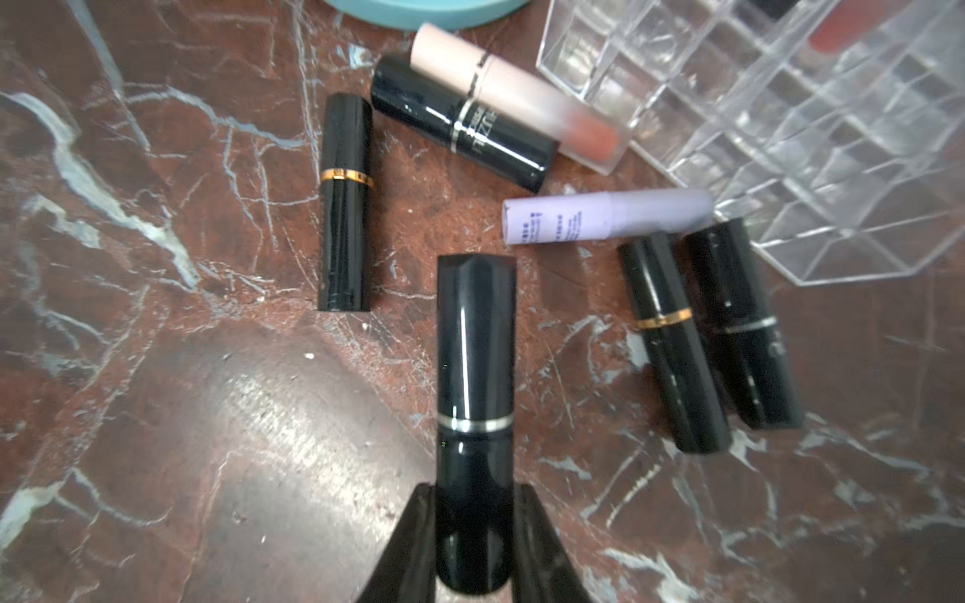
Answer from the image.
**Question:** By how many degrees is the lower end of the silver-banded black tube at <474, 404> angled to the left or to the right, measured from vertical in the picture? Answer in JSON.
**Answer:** {"direction": "left", "degrees": 1}

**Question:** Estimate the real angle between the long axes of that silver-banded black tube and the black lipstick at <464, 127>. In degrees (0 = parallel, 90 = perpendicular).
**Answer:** 63 degrees

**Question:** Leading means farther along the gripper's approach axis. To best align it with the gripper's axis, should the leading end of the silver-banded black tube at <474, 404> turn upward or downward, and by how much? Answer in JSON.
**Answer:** {"turn": "down", "degrees": 63}

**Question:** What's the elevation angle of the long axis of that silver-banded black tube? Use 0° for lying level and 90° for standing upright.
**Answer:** 3 degrees

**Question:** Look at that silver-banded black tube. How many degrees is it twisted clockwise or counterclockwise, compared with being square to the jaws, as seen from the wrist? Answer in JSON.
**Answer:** {"direction": "CW", "degrees": 1}

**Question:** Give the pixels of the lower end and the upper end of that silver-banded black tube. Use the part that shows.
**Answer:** <471, 594> and <477, 254>

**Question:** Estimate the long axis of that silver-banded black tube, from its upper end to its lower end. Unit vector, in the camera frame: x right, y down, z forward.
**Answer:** (-0.02, 1.00, -0.01)

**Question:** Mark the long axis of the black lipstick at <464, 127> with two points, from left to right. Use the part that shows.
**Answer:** <372, 79> and <547, 171>

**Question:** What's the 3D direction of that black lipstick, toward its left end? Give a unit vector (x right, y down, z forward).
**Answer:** (-0.89, -0.46, 0.03)

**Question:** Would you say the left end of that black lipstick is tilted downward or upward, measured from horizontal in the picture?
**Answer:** up

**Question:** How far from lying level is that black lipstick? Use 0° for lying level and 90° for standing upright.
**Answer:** 2 degrees

